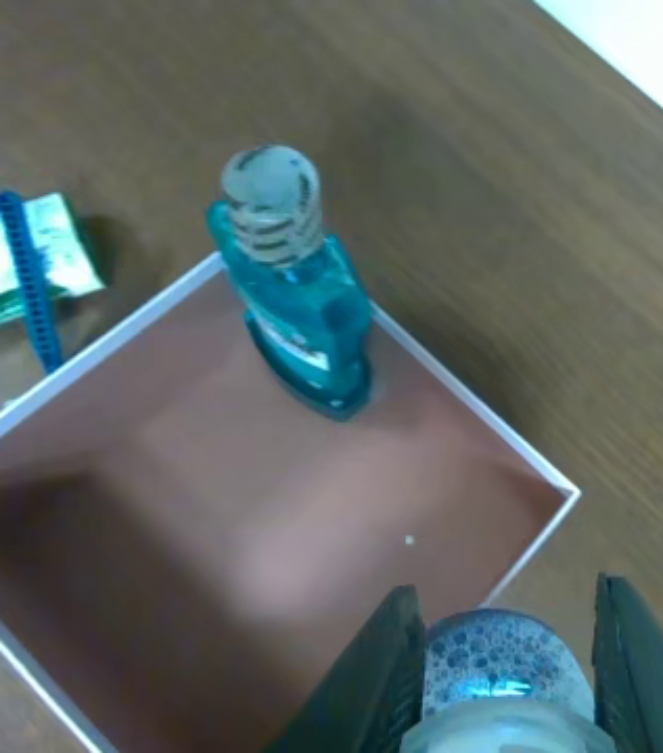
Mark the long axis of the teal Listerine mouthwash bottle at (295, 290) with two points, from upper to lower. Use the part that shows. (245, 152) and (343, 419)
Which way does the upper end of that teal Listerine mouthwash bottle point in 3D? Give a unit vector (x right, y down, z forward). x=-0.18, y=-0.51, z=-0.84
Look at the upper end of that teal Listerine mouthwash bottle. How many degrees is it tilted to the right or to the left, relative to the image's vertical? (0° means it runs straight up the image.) 20° left
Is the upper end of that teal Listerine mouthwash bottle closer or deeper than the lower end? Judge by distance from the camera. Closer
